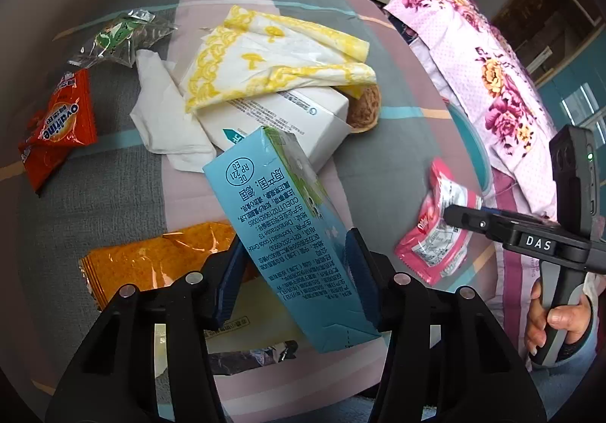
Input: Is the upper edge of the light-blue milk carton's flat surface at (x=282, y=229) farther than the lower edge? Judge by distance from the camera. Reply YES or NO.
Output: NO
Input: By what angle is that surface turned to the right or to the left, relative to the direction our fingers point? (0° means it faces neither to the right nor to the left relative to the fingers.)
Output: To the left by 9 degrees
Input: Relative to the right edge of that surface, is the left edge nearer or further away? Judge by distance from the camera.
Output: Further away
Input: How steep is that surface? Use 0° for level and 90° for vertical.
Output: 39 degrees
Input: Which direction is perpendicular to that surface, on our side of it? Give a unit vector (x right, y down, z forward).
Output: [-0.12, 0.29, -0.95]
